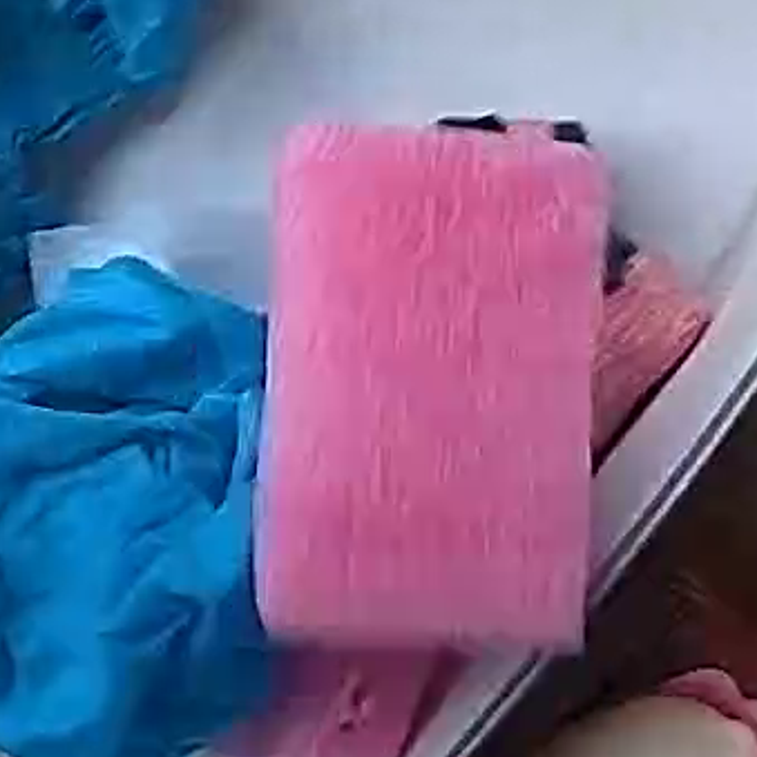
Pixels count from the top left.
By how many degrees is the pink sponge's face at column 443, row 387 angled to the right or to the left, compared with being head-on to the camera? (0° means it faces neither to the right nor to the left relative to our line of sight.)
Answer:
6° to the right
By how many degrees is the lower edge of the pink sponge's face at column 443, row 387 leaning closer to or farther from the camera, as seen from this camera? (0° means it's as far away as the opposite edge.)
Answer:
3° closer to the camera
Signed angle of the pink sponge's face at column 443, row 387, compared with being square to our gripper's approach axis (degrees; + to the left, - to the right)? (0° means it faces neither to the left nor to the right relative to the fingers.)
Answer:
-1
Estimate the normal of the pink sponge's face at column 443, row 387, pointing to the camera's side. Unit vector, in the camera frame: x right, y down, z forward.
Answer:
x=0.06, y=-0.05, z=-1.00
